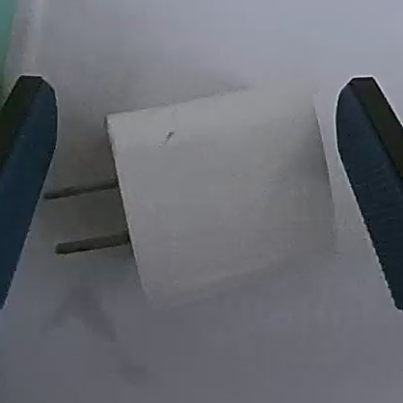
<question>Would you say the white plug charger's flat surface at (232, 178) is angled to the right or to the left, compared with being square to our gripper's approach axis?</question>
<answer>Right</answer>
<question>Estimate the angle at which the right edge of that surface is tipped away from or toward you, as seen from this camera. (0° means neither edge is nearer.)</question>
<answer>24° away</answer>
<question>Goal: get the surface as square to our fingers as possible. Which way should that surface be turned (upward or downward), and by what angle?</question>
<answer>Turn it 41° down</answer>
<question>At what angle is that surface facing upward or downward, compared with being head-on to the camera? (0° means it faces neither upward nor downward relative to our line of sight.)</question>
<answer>3° up</answer>
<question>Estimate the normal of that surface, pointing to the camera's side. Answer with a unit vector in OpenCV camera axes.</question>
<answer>[0.36, 0.00, -0.93]</answer>
